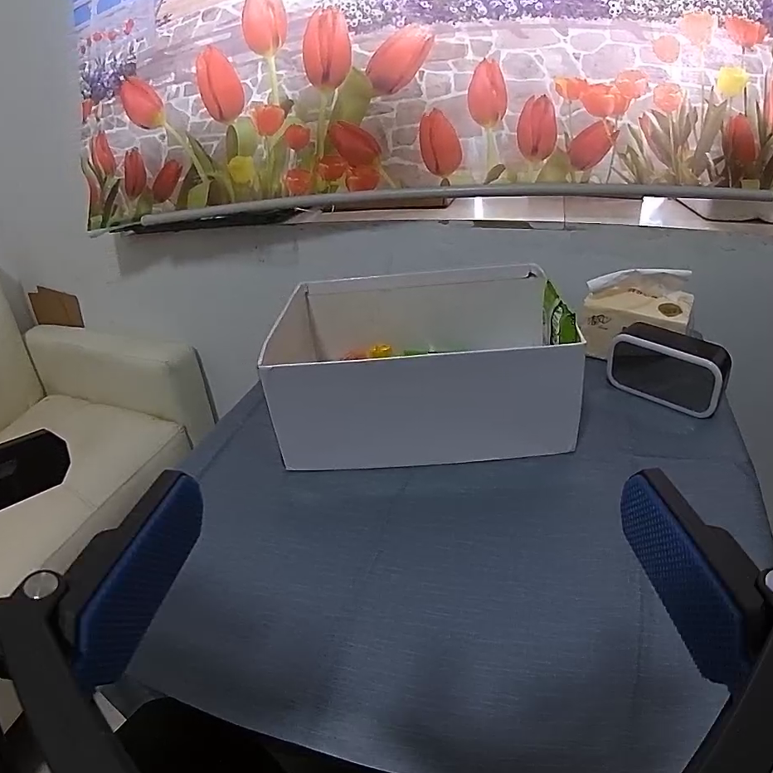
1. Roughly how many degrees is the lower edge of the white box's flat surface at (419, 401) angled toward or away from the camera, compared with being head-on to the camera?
35 degrees away
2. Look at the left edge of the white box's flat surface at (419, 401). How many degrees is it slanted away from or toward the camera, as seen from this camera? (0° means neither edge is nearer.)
0 degrees
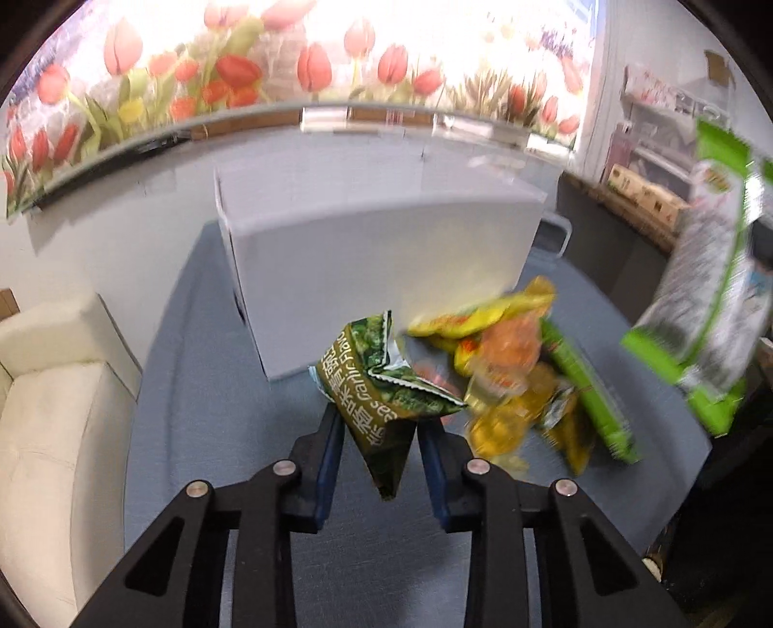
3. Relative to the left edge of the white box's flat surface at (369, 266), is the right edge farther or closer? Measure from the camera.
farther
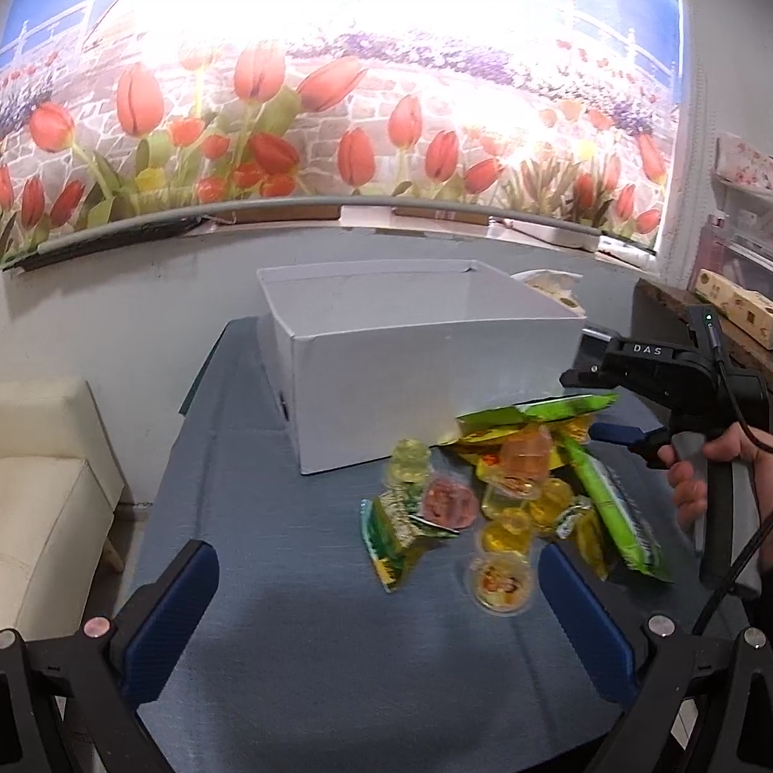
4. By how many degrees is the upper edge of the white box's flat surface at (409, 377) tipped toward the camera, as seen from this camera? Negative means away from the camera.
33
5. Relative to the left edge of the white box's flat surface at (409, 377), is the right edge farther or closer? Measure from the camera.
farther
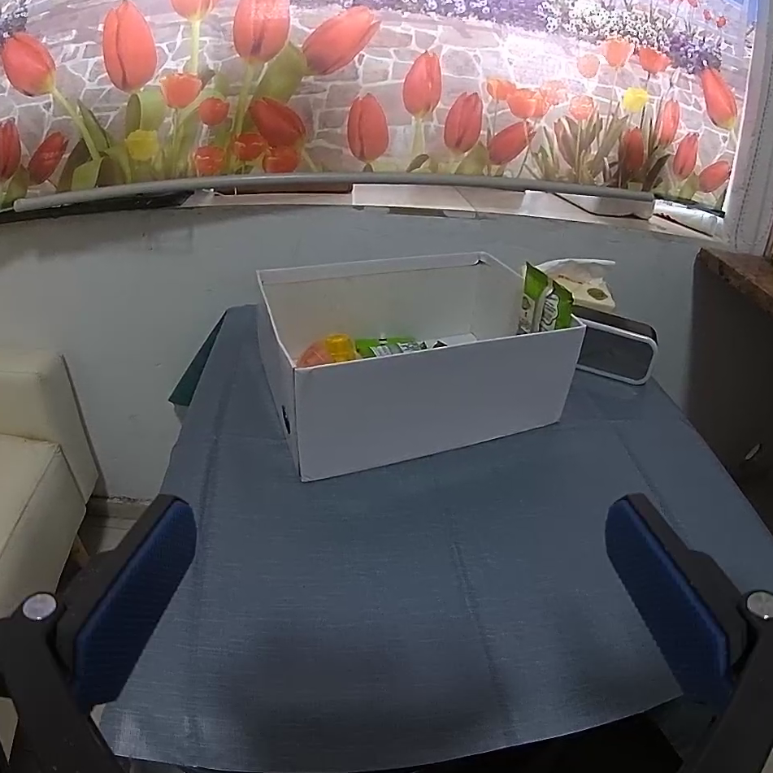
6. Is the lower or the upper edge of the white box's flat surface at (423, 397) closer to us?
upper
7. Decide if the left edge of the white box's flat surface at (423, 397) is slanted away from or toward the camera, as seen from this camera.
toward
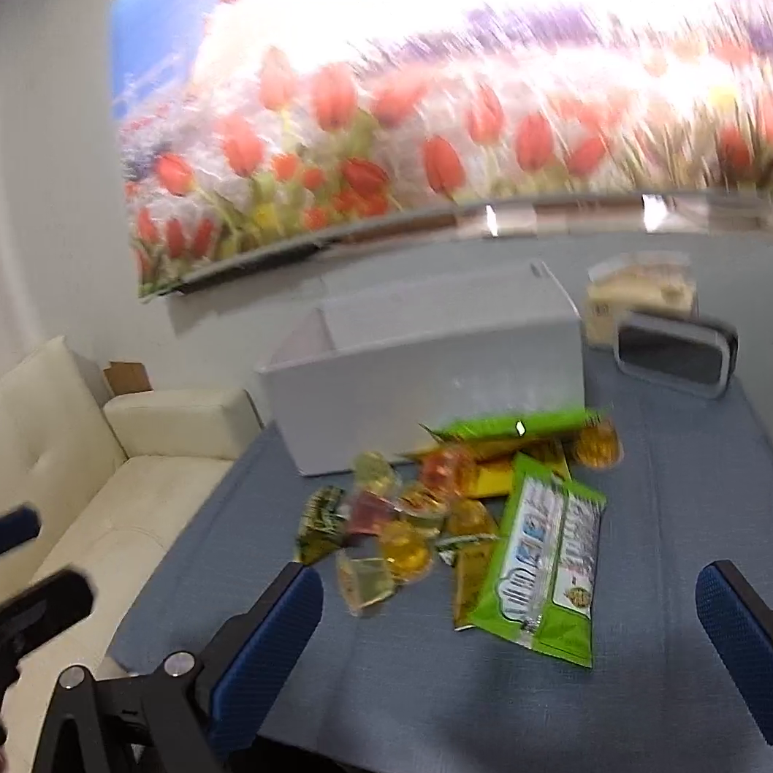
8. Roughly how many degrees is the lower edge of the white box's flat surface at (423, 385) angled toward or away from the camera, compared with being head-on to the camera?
29 degrees away
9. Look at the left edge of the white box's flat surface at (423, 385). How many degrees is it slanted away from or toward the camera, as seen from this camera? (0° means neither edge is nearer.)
3 degrees away
